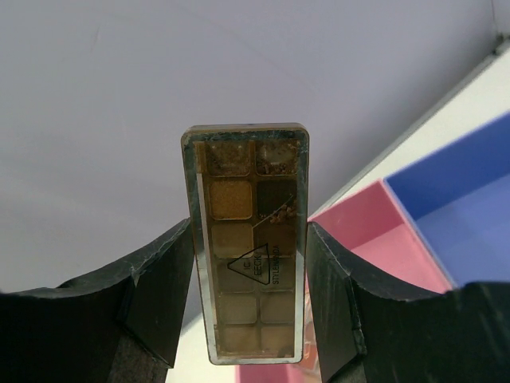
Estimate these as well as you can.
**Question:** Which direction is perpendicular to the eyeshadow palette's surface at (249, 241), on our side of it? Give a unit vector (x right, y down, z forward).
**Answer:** x=-0.01, y=0.34, z=-0.94

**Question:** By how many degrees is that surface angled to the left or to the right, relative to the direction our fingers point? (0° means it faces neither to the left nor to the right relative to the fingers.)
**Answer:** 1 deg to the right

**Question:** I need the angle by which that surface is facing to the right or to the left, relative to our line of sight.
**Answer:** 1 deg to the left

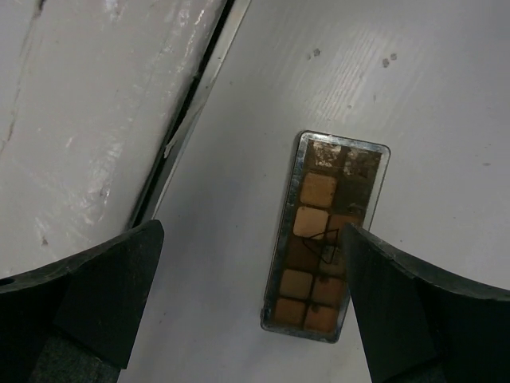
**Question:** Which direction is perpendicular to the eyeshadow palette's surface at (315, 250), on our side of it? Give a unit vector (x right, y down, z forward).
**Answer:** x=-0.08, y=0.22, z=-0.97

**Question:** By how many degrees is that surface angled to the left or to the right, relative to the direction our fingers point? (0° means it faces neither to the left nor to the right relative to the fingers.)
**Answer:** 4 deg to the left

